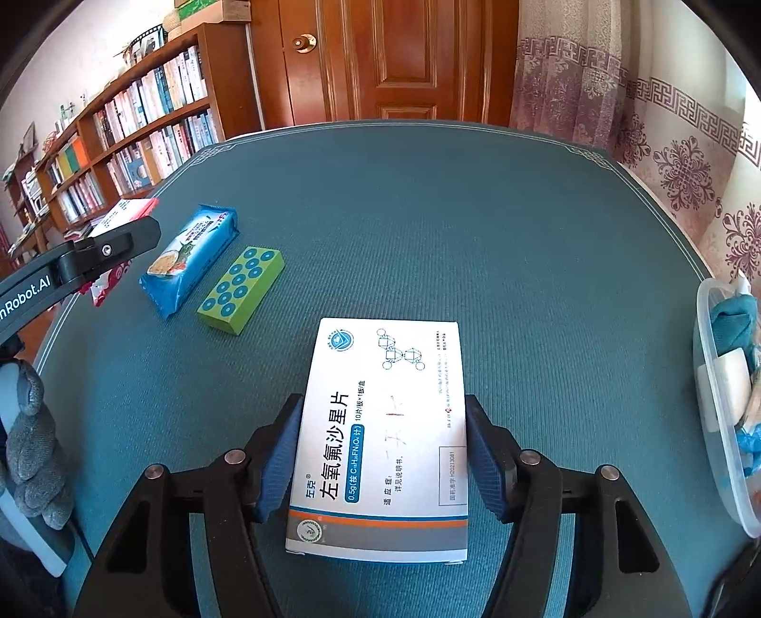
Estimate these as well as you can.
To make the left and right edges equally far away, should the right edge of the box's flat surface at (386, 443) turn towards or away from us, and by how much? turn it 1° away from us
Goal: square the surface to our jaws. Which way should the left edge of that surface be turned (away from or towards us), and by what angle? turn it 2° towards us
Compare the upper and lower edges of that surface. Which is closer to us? lower
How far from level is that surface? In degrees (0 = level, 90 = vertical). 3°
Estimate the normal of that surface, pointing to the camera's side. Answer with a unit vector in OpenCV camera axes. x=-0.03, y=-0.66, z=-0.75
